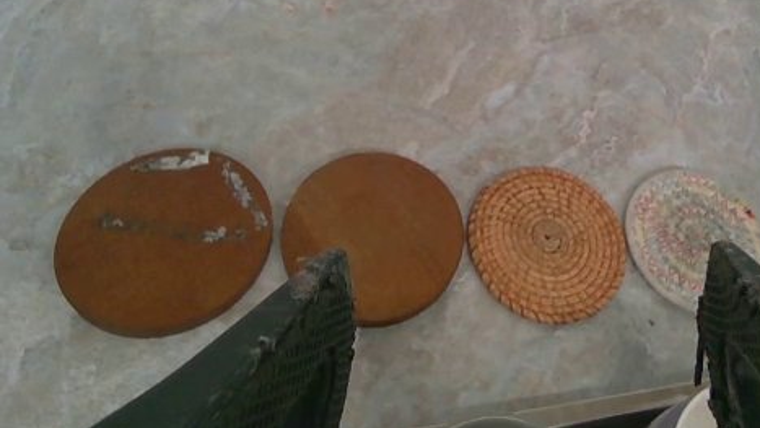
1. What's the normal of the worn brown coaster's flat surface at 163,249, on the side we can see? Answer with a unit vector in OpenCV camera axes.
(0.06, -0.42, -0.91)
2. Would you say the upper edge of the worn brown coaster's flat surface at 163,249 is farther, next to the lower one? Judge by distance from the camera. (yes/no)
yes
